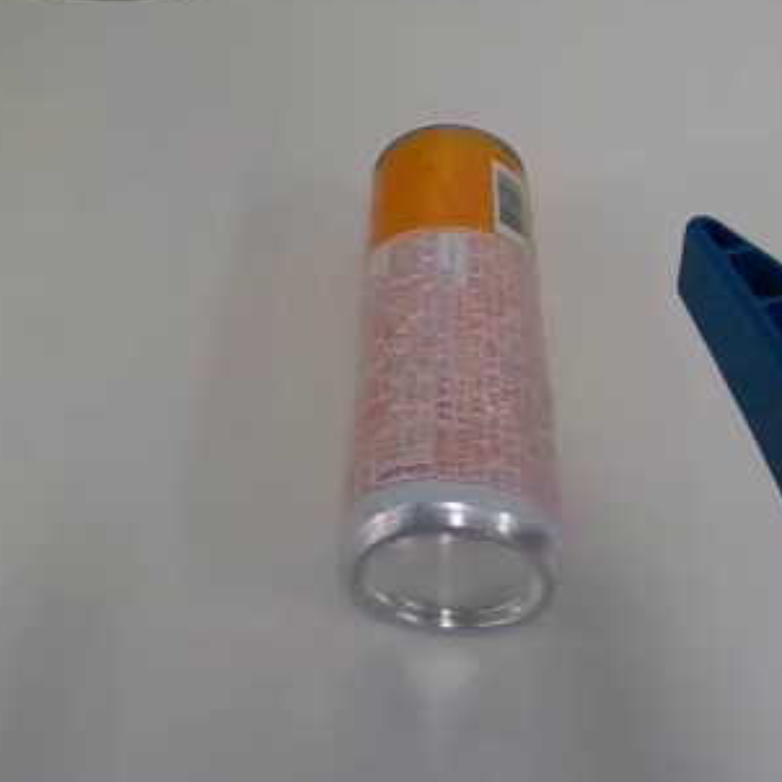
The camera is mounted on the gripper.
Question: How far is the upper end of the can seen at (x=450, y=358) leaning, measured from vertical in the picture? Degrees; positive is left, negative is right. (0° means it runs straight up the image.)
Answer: 2

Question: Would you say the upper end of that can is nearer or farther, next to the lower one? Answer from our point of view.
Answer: farther

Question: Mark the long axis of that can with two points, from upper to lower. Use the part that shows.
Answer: (x=443, y=125) and (x=457, y=629)

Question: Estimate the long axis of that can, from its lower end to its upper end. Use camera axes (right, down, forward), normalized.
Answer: x=0.03, y=-0.84, z=0.54

